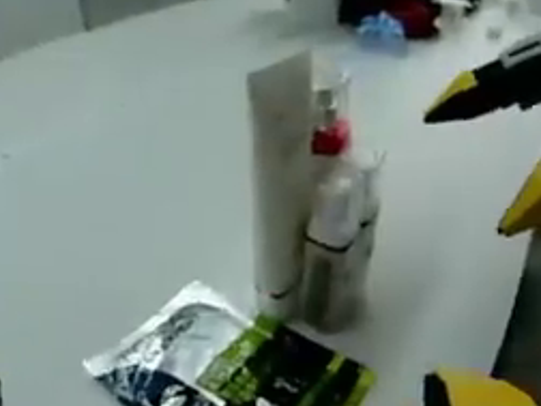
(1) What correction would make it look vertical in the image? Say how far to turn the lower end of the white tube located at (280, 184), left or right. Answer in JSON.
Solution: {"turn": "right", "degrees": 1}
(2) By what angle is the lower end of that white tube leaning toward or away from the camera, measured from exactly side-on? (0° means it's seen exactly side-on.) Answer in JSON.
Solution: {"direction": "away", "degrees": 33}
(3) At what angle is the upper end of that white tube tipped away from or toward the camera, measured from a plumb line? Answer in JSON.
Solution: {"direction": "away", "degrees": 2}
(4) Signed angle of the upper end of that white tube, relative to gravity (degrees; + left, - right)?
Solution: 0
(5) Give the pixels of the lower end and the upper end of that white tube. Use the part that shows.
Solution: (276, 316) and (279, 52)
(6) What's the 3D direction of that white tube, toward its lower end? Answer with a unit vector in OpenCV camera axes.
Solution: x=0.00, y=0.84, z=0.54
